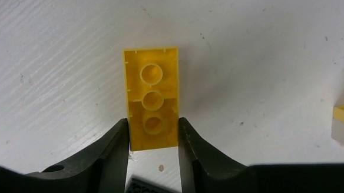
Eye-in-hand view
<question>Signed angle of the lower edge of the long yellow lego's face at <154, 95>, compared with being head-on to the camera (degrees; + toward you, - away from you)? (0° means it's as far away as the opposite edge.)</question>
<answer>-13</answer>
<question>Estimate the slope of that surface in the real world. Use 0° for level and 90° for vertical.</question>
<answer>5 degrees</answer>
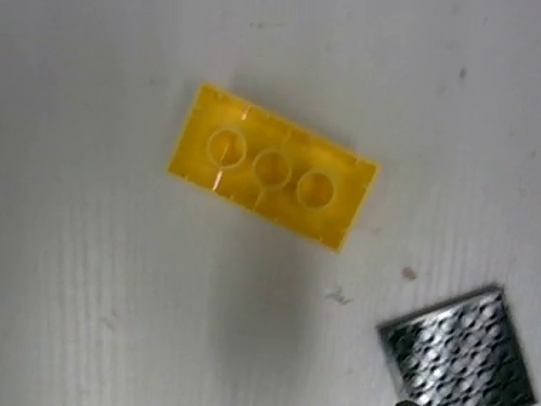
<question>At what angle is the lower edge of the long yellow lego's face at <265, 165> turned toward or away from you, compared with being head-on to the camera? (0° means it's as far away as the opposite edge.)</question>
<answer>7 degrees toward me</answer>
